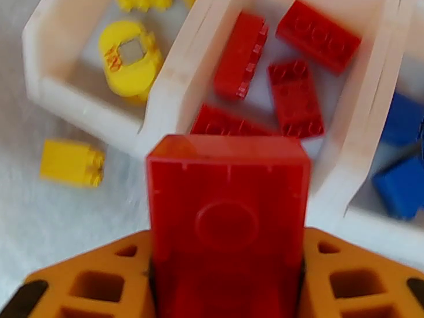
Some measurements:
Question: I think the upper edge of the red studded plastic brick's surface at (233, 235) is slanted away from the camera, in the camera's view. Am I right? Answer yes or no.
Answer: no

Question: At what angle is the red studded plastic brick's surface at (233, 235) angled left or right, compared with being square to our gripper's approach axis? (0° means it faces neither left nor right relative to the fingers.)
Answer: 0 degrees

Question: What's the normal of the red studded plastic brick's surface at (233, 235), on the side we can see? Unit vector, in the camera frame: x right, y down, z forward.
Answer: [-0.02, 0.32, -0.95]

